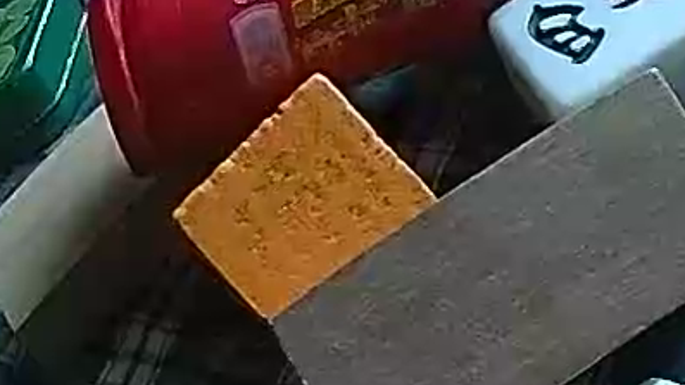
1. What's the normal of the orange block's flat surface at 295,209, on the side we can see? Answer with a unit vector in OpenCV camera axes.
(0.06, -0.25, -0.97)
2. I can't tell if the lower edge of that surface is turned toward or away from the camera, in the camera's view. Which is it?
Toward the camera
